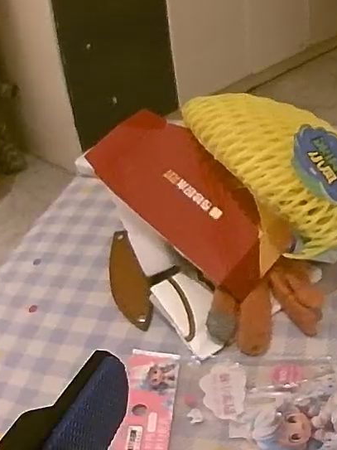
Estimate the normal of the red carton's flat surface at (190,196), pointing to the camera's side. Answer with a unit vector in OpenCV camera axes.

x=0.00, y=-0.35, z=-0.94

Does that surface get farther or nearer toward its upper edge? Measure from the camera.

farther

